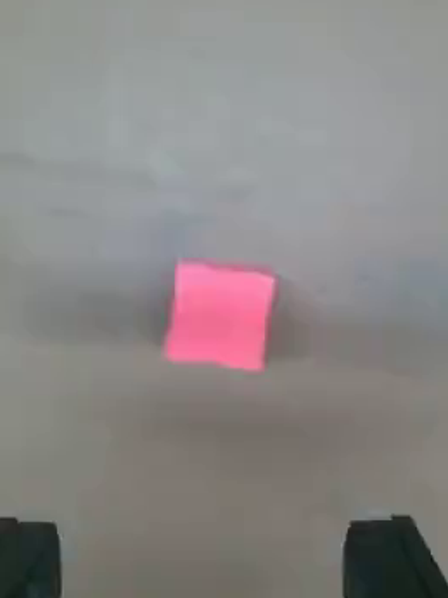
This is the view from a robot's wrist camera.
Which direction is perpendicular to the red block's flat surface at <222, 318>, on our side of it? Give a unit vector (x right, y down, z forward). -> [-0.05, 0.11, -0.99]
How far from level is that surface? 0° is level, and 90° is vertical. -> 3°
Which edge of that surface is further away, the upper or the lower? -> The lower edge
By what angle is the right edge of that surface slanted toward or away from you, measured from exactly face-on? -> 3° toward me
